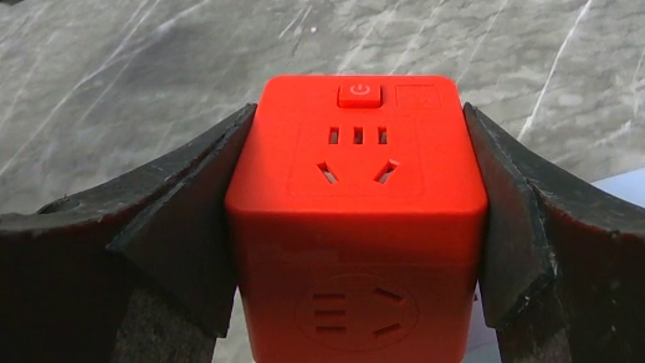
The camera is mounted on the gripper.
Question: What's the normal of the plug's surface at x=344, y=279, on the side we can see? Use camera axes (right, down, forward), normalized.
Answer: (-0.08, 0.58, -0.81)

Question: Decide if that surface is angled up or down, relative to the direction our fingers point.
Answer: Up.

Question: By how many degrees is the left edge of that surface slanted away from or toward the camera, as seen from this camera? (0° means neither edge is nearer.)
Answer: 3° away.

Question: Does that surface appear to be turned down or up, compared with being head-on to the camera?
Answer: Down.

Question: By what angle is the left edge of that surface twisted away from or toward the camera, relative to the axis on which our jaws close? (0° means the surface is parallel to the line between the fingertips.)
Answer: 1° toward.

